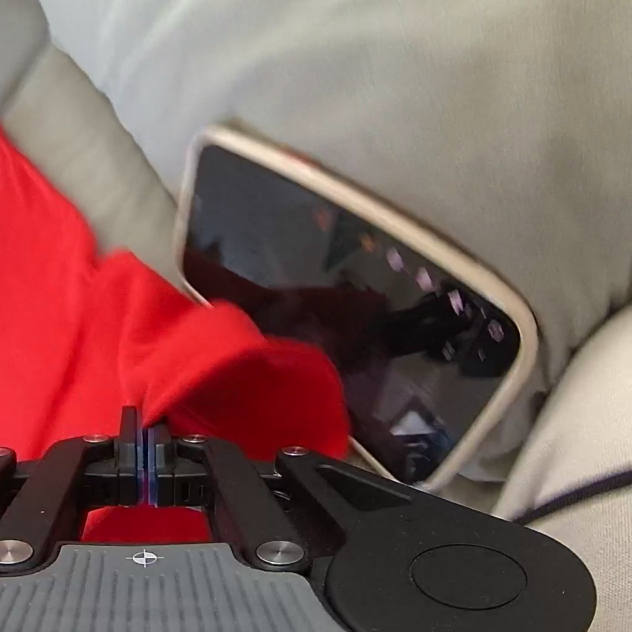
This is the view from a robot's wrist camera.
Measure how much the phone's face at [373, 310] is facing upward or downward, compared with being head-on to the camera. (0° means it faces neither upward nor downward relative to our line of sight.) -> downward by 13 degrees
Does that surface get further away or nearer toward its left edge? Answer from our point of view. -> further away
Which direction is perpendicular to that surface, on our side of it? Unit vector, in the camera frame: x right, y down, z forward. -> (-0.63, 0.20, -0.75)
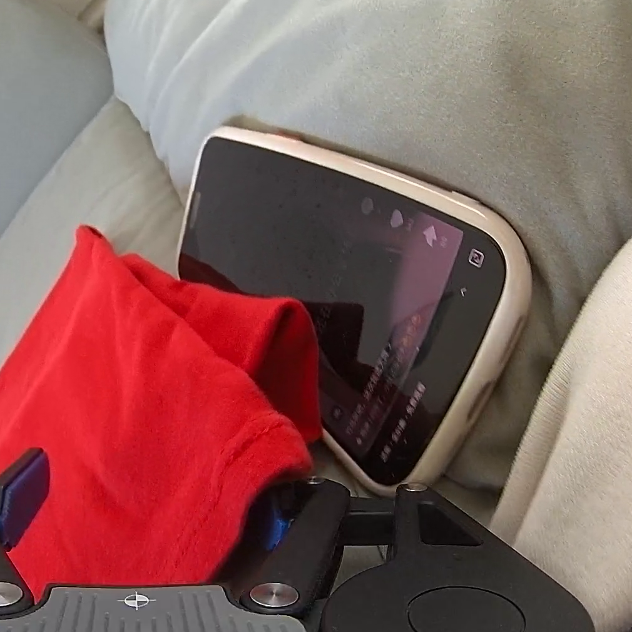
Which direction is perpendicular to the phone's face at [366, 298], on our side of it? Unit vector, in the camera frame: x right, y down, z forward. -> (-0.72, -0.03, -0.70)
